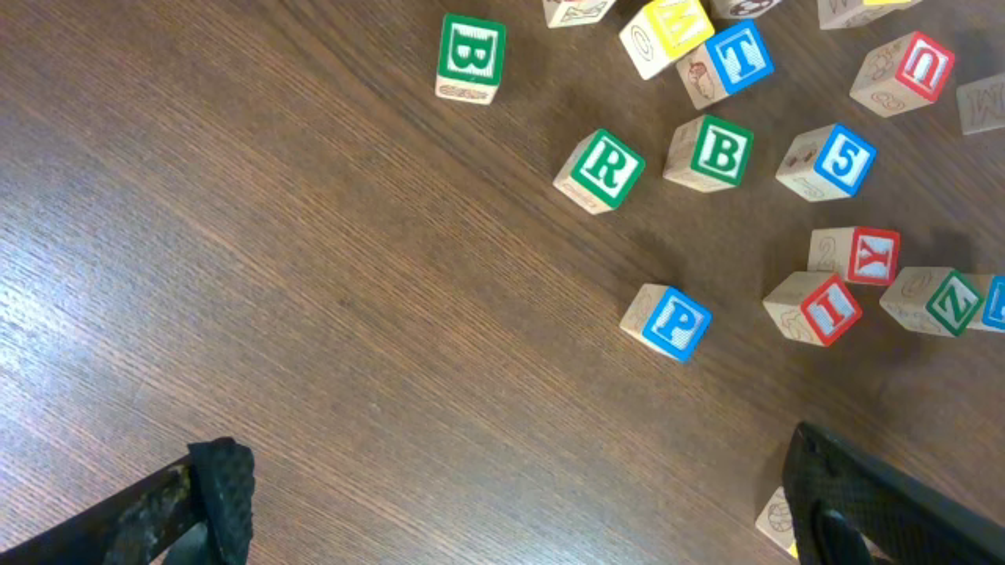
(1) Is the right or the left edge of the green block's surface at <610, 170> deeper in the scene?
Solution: the right edge
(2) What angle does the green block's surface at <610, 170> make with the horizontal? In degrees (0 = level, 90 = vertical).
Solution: 1 deg
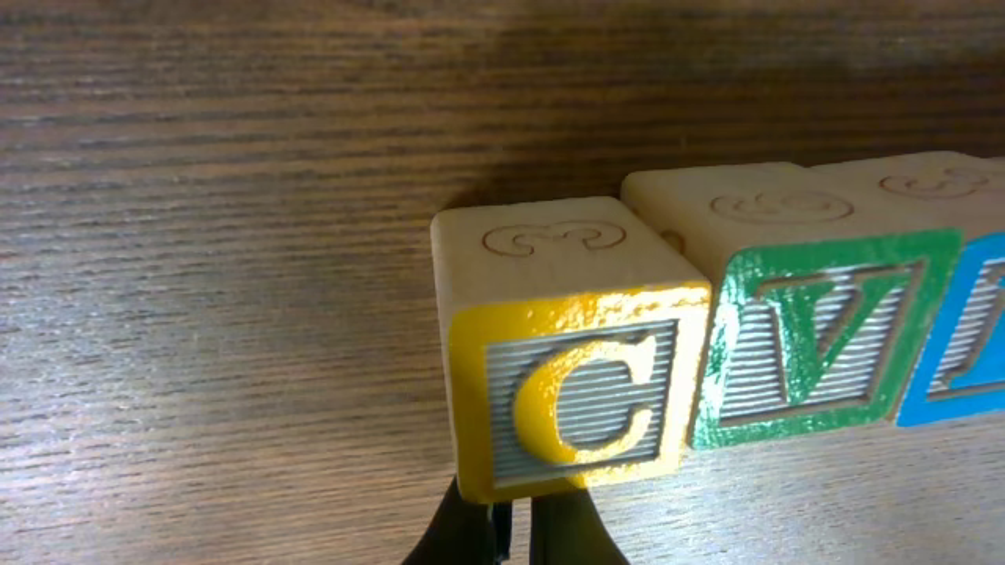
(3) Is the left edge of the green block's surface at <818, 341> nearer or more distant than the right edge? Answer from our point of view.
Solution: nearer
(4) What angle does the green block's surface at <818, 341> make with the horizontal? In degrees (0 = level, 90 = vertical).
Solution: 3 deg
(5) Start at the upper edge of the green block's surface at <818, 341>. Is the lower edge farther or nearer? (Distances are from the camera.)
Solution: farther
